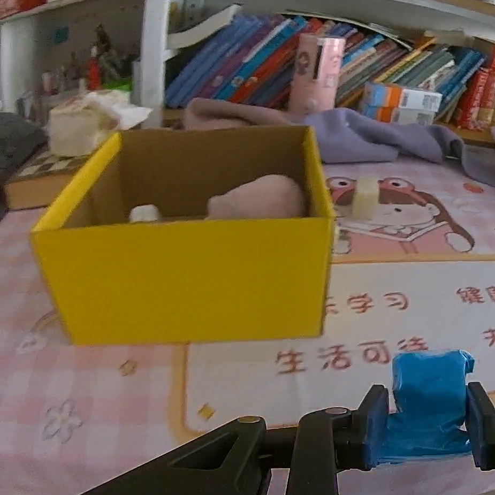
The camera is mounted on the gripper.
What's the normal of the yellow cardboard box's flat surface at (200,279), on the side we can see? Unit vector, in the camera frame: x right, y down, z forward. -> [-0.02, 0.58, -0.81]
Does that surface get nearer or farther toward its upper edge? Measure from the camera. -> nearer
